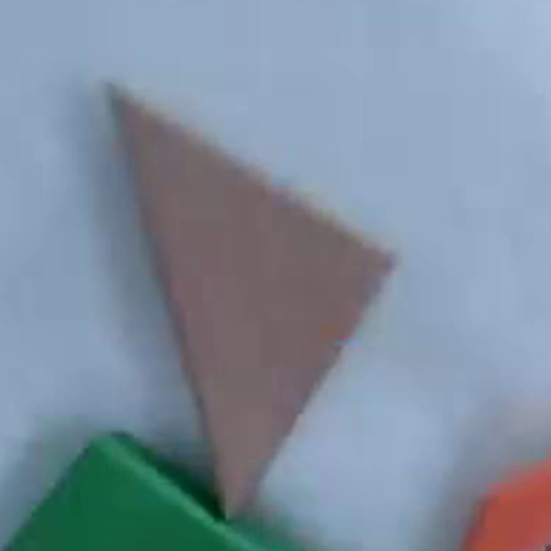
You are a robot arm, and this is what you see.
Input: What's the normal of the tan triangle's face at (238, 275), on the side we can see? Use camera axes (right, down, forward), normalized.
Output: [-0.11, -0.01, -0.99]
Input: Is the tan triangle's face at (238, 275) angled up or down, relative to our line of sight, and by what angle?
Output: up by 1 deg
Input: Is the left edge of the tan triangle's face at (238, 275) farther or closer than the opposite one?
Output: farther
